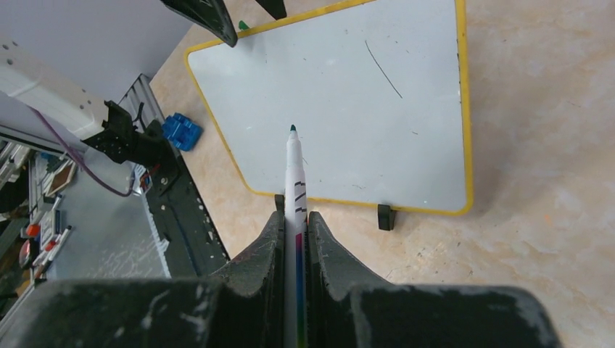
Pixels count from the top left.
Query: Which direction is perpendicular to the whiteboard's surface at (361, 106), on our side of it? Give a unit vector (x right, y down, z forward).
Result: (-0.48, 0.59, -0.65)
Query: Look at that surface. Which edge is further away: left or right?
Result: the left edge
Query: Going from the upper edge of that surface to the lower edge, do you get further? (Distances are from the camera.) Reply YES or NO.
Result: YES
